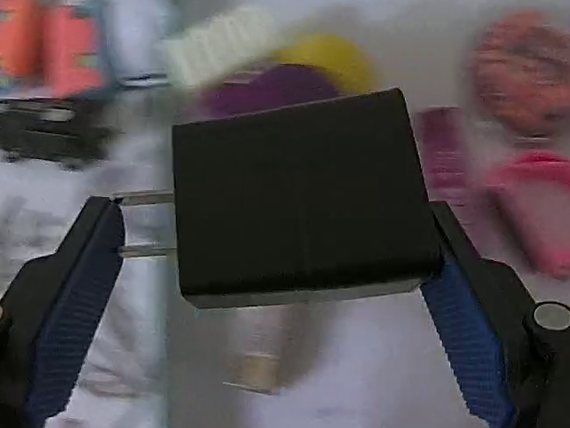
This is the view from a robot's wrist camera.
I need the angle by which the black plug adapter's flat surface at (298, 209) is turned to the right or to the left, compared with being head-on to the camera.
5° to the left.
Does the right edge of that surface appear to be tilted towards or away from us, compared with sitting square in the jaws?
Towards us.
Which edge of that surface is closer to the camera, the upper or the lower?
The lower edge.
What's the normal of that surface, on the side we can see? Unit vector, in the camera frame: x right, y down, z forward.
x=-0.11, y=-0.26, z=-0.96
